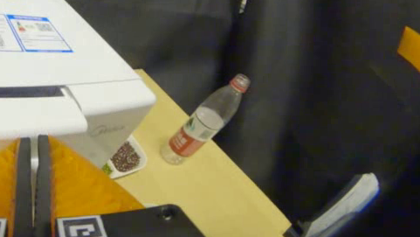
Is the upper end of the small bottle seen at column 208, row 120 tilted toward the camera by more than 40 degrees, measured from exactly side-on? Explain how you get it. Ends: upper column 245, row 76; lower column 165, row 160
Axis, lower to upper (right, down, forward): x=0.59, y=-0.69, z=-0.41
Result: No
